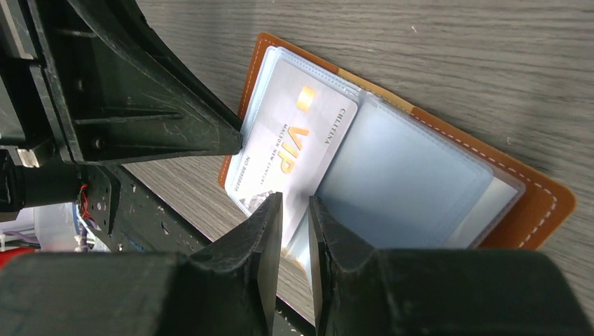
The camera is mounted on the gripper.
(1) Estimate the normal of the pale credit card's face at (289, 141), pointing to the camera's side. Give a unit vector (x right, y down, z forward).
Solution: (-0.64, 0.06, -0.77)
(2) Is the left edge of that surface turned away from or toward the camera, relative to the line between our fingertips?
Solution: Away.
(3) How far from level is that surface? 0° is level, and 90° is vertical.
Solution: 1 deg.
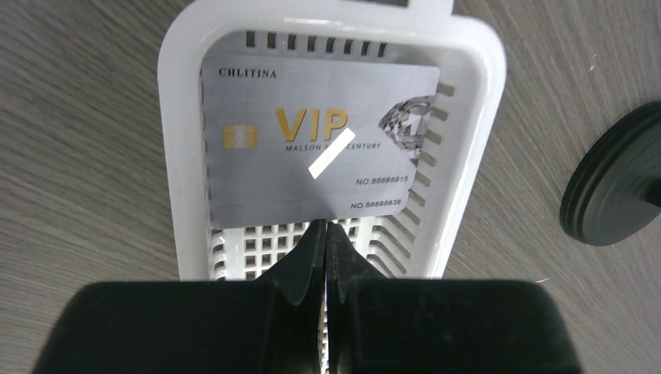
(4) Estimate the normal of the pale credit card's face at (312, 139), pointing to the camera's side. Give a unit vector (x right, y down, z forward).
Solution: (0.29, 0.47, -0.84)
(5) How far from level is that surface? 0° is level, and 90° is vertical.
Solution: 3 deg.
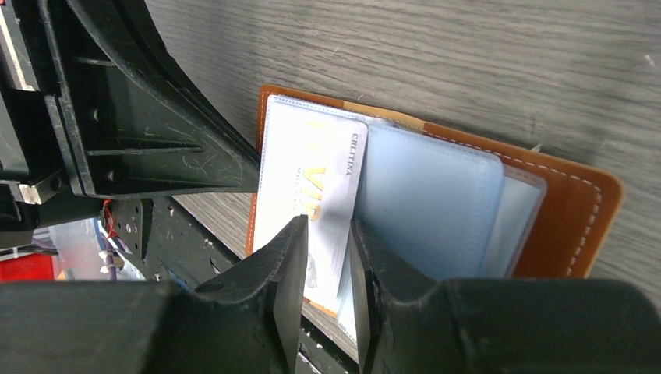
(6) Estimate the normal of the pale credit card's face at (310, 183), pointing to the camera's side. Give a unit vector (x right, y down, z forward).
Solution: (-0.55, 0.18, -0.81)
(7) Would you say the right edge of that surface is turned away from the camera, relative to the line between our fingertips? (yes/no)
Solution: No.
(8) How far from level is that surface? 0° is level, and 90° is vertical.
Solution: 6 deg.
